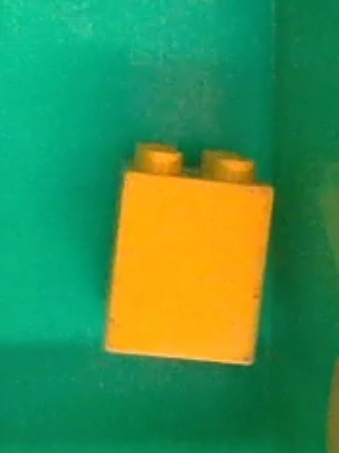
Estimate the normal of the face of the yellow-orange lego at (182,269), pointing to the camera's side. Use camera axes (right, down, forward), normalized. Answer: (0.11, 0.23, -0.97)
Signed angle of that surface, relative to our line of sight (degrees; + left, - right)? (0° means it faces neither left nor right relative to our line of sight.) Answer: -8
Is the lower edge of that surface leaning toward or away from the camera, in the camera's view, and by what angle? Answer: 17° away
